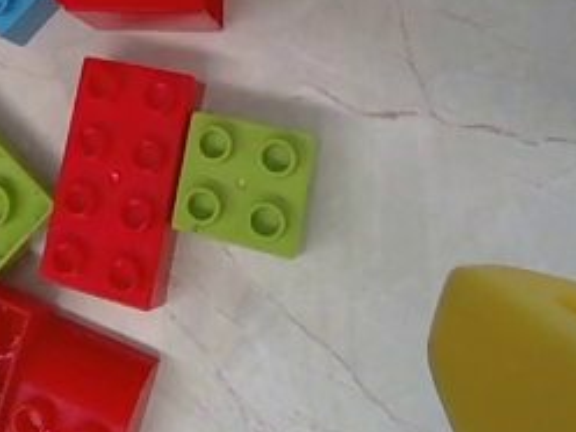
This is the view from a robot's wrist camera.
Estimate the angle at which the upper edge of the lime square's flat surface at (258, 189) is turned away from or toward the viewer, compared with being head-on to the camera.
1 degree away

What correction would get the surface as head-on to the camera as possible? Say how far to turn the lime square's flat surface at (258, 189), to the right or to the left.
Turn it 8 degrees right

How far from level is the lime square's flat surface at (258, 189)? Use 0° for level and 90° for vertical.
0 degrees

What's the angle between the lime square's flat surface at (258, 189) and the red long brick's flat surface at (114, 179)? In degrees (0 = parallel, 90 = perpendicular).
1 degree

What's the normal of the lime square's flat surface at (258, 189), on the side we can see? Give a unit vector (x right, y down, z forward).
(-0.10, 0.00, -0.99)

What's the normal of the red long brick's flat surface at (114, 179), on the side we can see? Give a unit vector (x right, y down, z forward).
(-0.09, 0.00, -1.00)

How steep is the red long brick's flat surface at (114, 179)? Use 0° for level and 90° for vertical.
1 degree

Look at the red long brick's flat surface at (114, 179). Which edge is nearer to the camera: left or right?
Right

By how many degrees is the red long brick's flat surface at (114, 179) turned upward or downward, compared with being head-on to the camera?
2 degrees up

